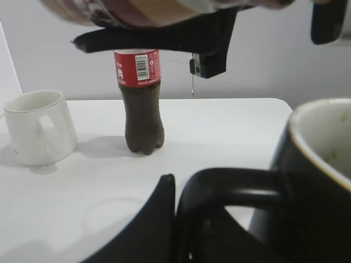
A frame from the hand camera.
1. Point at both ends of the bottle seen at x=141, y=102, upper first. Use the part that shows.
x=137, y=49 and x=145, y=154
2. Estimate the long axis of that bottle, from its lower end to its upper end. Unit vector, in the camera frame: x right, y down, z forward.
x=-0.01, y=-0.86, z=-0.51
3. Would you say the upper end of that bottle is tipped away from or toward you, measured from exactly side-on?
Toward me.
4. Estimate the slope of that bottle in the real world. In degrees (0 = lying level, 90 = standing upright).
88°.
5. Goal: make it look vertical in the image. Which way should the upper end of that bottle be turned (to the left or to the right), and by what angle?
Turn it to the right by 4°.
